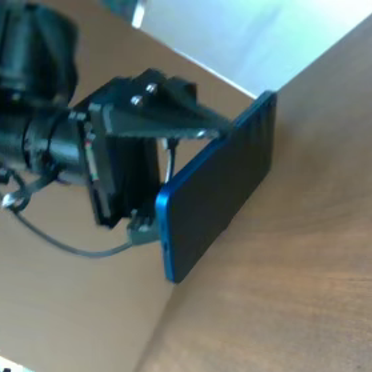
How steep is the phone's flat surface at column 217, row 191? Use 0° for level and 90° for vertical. 39 degrees.
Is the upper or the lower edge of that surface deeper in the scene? Lower.
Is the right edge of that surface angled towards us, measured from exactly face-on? No.
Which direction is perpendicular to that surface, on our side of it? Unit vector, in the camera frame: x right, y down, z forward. x=0.84, y=0.26, z=-0.48
